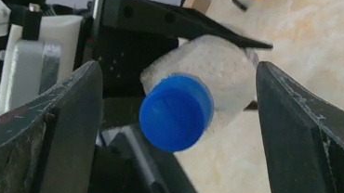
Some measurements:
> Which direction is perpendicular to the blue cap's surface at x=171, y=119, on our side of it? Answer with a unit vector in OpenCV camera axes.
x=-0.21, y=0.21, z=-0.96
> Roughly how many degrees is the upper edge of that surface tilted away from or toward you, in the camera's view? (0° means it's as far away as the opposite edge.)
toward by 15°
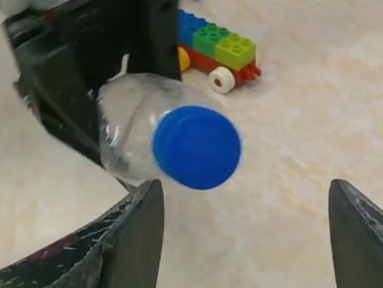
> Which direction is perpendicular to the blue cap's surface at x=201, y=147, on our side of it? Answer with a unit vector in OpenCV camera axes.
x=0.29, y=0.05, z=-0.95
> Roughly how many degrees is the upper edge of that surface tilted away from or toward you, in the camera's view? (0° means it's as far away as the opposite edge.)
toward by 4°
